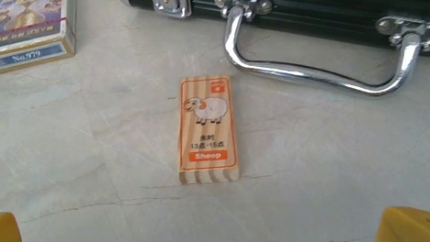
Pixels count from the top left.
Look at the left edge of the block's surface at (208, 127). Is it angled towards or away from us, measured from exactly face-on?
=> away
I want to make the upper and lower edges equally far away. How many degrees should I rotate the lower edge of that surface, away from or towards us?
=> turn it away from us by 34 deg
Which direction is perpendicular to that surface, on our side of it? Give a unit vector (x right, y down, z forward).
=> (-0.10, -0.57, -0.81)
